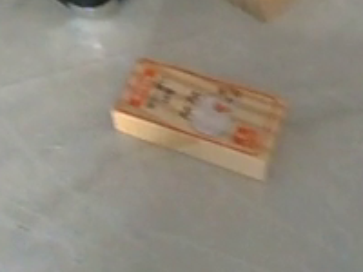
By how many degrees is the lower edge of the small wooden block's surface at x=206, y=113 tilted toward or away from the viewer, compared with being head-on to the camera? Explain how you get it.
Normal (right, down, forward): [-0.02, -0.51, -0.86]
Result: toward by 32 deg
